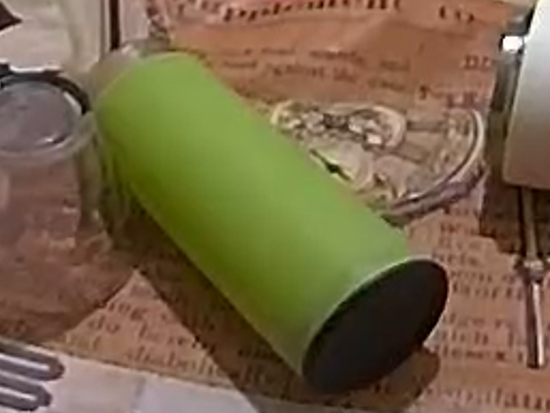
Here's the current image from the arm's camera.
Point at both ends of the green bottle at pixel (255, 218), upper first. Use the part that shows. (112, 66) and (403, 363)
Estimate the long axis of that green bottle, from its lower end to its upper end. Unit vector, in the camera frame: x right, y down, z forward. x=-0.57, y=-0.60, z=0.56
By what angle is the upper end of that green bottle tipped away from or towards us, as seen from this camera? Away by 35°
